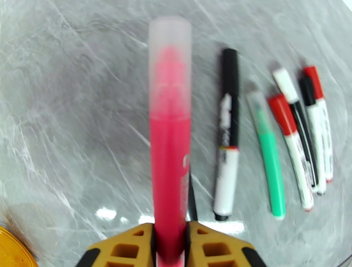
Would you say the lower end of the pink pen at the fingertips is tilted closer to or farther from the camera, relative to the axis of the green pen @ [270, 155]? Farther from the camera.
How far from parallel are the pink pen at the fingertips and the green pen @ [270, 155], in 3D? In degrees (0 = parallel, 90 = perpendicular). 21°.
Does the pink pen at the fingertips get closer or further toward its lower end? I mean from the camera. Further.
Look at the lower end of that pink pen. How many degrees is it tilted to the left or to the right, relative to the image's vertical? 0°.
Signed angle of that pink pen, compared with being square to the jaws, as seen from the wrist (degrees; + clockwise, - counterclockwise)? 0
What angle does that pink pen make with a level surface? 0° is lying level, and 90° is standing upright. 9°.
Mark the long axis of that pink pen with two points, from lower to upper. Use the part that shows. [170, 266] and [170, 16]
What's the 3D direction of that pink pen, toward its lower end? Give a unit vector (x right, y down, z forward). [-0.01, 0.97, 0.23]
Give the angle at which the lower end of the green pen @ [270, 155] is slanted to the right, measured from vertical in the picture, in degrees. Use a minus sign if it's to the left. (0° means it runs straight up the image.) 11
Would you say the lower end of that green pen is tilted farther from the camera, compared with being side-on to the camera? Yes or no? Yes.
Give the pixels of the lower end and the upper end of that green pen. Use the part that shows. [278, 220] and [253, 90]
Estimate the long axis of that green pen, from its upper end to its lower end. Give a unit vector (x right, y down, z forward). [0.32, 0.94, 0.09]
